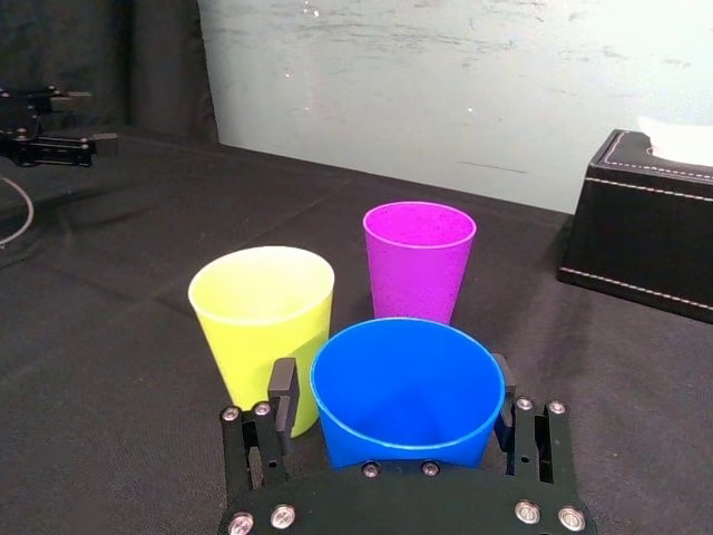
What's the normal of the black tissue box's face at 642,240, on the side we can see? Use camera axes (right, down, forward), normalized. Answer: x=-0.57, y=0.43, z=-0.70
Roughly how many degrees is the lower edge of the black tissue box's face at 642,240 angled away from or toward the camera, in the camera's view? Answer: 23 degrees away
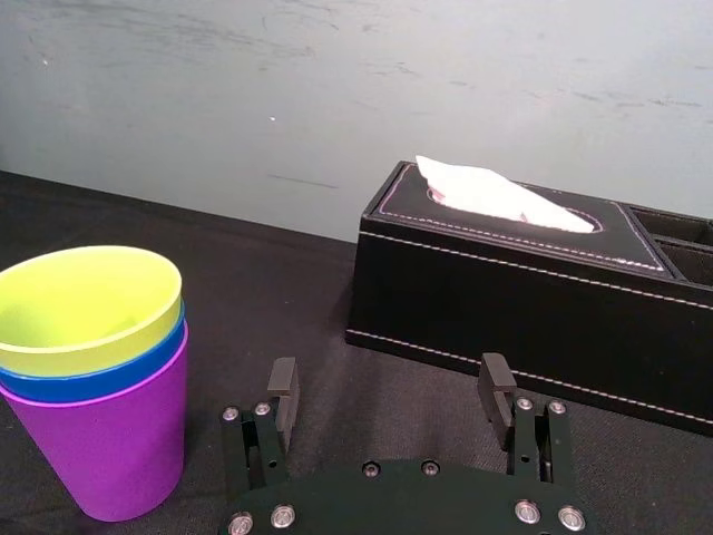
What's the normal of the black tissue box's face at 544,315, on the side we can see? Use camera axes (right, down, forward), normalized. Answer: x=-0.27, y=0.48, z=-0.83
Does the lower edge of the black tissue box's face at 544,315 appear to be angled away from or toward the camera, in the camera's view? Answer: Away
